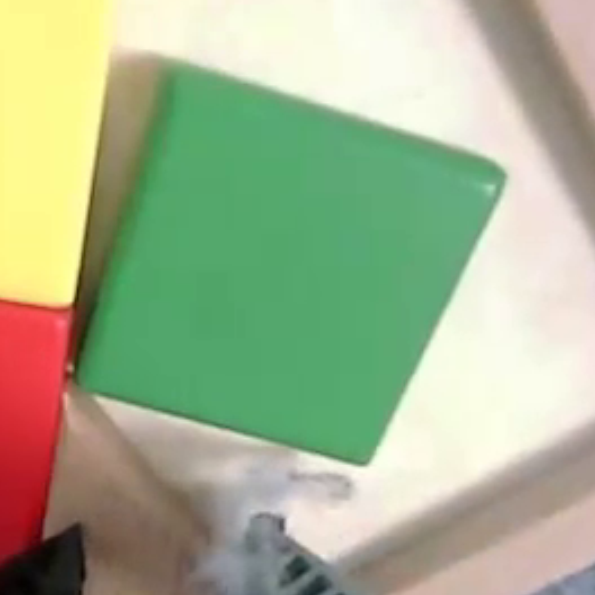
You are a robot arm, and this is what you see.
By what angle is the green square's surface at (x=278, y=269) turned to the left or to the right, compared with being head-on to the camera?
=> 7° right
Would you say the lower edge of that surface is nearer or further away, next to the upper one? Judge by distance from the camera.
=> further away
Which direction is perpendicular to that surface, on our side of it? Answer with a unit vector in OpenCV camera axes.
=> [0.14, 0.37, -0.92]
